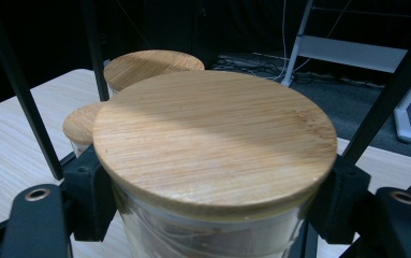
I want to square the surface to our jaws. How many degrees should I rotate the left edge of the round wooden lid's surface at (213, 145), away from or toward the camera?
turn it toward the camera by 1°

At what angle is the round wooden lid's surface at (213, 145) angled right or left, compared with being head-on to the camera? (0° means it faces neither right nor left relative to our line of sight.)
right by 7°

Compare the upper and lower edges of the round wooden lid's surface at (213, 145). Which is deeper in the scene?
the upper edge

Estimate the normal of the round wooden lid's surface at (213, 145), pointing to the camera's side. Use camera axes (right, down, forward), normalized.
x=0.06, y=-0.79, z=-0.61

